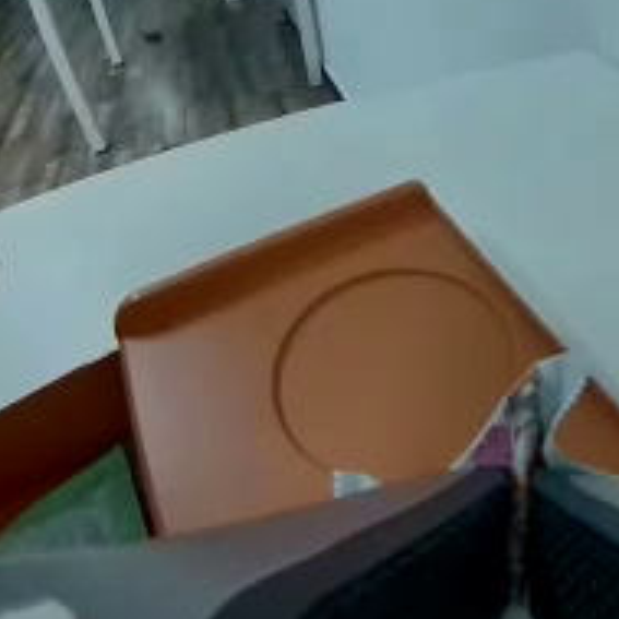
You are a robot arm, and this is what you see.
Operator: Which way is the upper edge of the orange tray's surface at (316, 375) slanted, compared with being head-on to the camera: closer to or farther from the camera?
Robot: farther from the camera
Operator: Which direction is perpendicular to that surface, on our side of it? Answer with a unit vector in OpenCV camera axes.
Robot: x=-0.25, y=-0.58, z=-0.77
